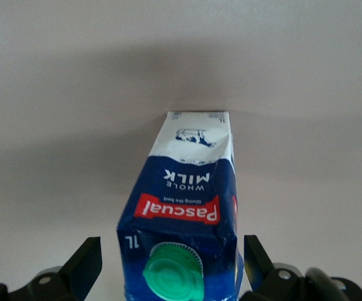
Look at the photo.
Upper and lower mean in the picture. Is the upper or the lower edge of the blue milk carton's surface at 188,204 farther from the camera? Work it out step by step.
Normal (right, down, forward): x=-0.01, y=-0.87, z=-0.49
Result: the upper edge
